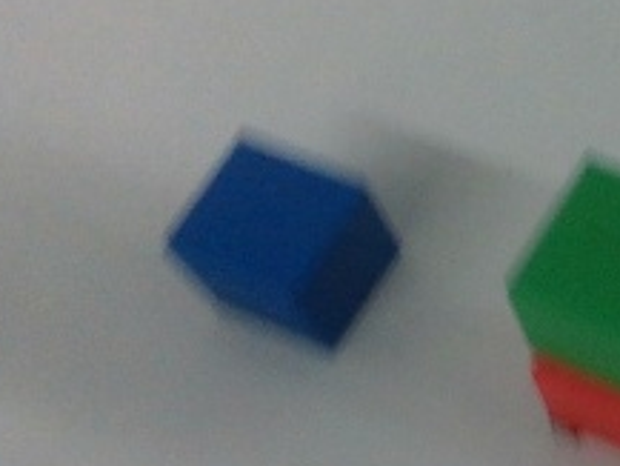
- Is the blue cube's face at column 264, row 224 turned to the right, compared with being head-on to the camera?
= nope
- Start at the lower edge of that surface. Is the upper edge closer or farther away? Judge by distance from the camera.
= farther away
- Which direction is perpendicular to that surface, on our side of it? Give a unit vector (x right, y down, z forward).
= x=-0.27, y=-0.50, z=-0.82
